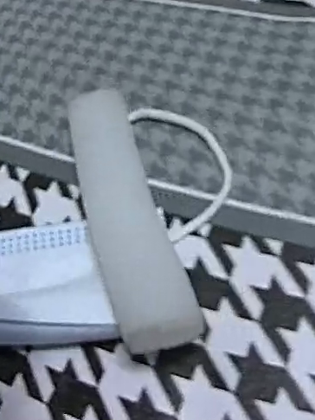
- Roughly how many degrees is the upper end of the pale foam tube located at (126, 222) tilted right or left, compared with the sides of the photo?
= left by 17°
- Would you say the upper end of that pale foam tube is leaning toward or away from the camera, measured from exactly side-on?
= away
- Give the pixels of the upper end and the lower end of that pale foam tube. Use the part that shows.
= (90, 93) and (166, 349)
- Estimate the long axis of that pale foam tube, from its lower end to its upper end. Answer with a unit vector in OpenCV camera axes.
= (-0.26, -0.76, 0.59)
